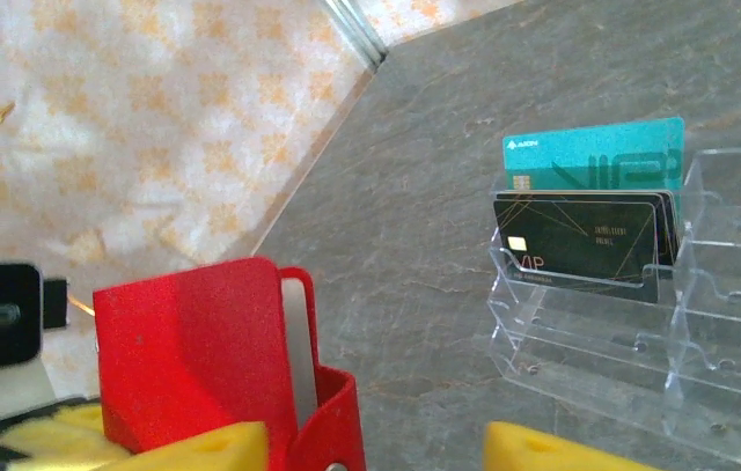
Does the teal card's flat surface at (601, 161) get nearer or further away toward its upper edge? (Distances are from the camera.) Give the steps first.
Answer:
Normal (right, down, forward): (-0.75, 0.27, -0.61)
Result: Nearer.
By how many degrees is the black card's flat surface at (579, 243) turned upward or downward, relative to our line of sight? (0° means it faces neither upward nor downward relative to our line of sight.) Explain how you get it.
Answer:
Normal (right, down, forward): (-0.70, 0.46, -0.55)
Result: Down by 30°.
